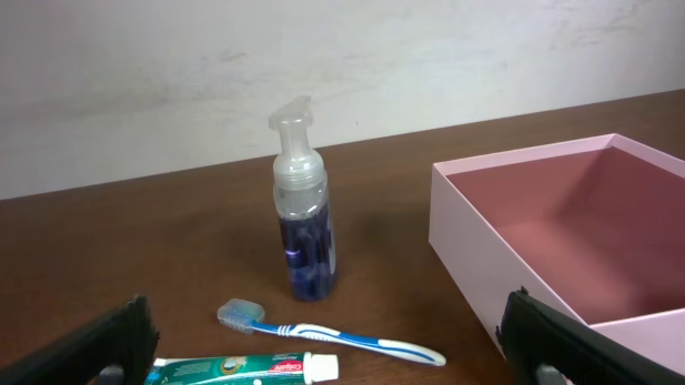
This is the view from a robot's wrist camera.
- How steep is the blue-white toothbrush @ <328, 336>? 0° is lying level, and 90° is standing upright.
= 0°
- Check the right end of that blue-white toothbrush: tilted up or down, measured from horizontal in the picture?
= down
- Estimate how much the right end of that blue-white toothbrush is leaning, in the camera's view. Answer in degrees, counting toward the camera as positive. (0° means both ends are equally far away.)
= 16
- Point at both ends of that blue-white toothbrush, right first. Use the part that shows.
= <445, 357> and <217, 314>
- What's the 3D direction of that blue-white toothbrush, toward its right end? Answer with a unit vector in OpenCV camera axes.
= x=0.96, y=0.07, z=-0.26
